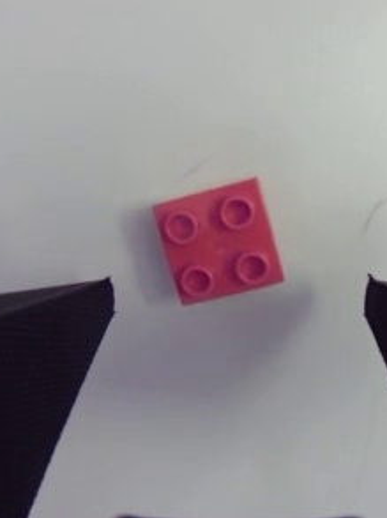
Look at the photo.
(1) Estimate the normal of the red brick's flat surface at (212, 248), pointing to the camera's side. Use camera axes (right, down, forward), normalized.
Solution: x=-0.19, y=0.21, z=-0.96
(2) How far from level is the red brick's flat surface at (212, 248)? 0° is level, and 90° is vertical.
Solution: 2 degrees
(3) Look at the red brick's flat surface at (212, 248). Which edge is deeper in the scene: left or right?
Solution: left
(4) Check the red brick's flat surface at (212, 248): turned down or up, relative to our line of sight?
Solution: down
